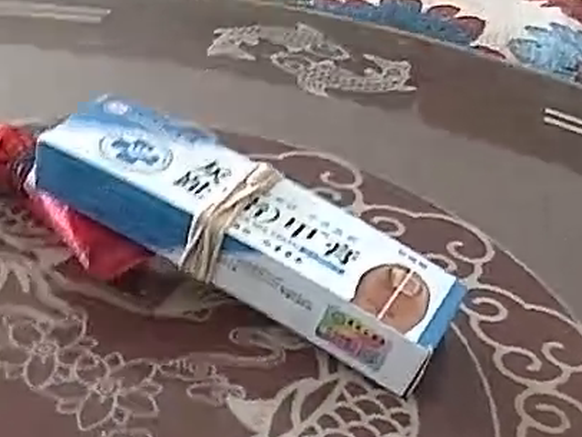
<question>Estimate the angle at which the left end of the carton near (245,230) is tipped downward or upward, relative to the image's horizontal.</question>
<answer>Upward by 30 degrees</answer>
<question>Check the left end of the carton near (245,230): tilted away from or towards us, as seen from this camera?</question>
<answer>Away from us</answer>
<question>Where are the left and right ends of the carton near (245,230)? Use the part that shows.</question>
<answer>(43,125) and (439,349)</answer>
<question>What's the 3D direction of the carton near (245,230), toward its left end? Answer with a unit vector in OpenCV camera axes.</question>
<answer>[-0.84, -0.50, 0.20]</answer>
